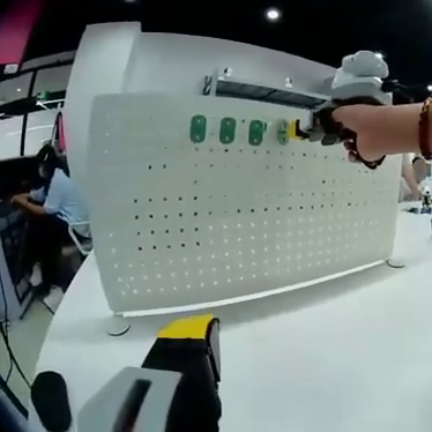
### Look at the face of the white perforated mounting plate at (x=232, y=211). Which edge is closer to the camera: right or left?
left

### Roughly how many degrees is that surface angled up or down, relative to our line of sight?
down by 12°

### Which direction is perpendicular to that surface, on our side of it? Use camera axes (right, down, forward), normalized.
(0.20, 0.21, -0.96)

